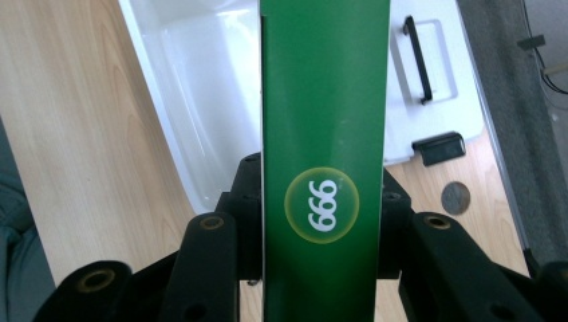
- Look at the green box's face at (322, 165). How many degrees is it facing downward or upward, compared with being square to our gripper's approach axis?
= up by 9 degrees
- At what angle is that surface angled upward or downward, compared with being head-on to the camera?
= down by 10 degrees
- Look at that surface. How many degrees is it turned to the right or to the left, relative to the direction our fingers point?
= left by 2 degrees
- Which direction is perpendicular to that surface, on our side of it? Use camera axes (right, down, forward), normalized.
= (-0.02, 0.16, -0.99)
